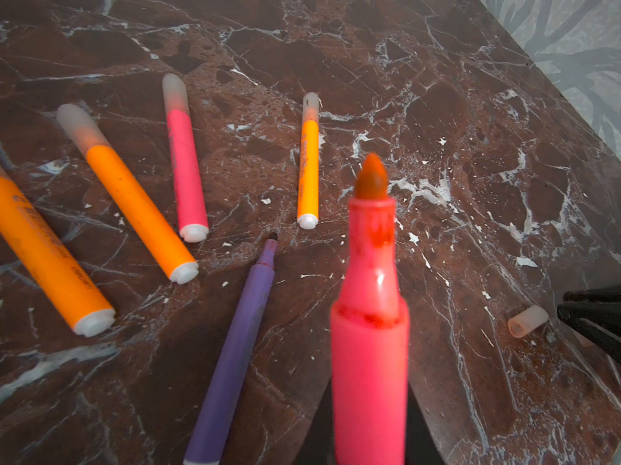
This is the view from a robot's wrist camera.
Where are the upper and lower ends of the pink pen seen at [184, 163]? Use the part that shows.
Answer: [172, 73] and [196, 242]
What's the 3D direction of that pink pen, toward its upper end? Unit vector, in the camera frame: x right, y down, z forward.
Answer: x=-0.28, y=-0.87, z=0.41
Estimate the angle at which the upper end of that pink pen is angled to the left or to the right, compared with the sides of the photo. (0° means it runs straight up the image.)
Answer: 8 deg to the left.
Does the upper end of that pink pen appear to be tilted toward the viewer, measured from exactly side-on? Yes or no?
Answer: No.
